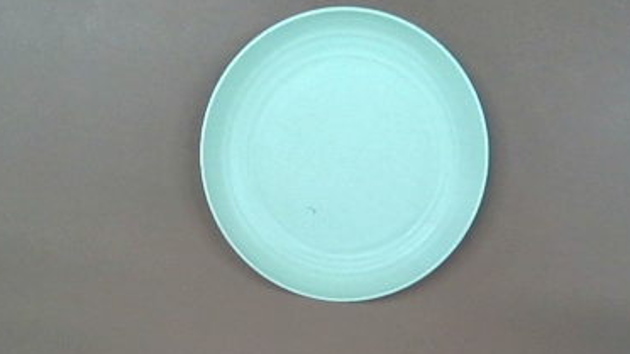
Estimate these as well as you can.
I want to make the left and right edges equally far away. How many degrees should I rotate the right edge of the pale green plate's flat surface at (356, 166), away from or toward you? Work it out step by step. Normal (right, down, forward): (-0.08, 0.07, -0.99)
Result: turn it 1 degree away from me
